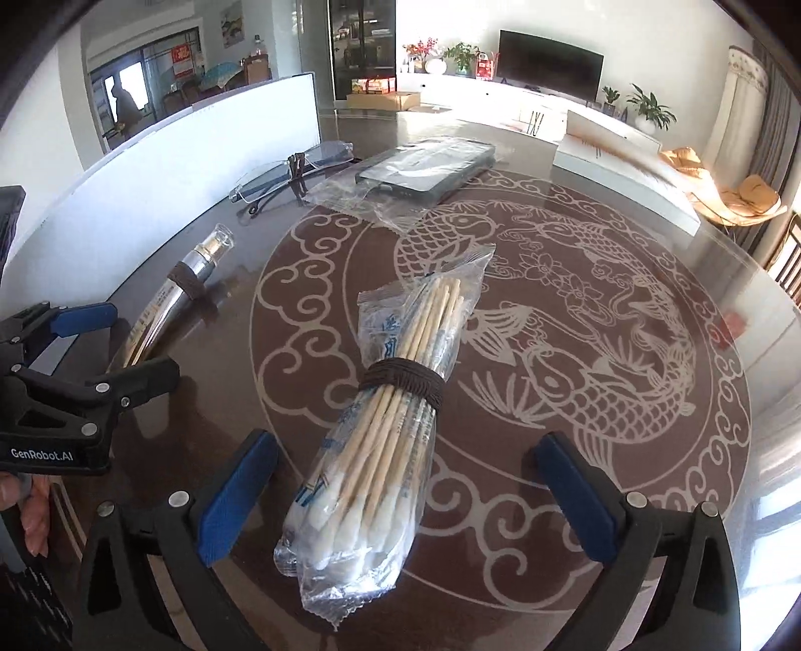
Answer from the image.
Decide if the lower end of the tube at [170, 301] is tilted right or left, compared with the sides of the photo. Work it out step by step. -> Ends: lower [123, 381]; upper [228, 228]
Result: Left
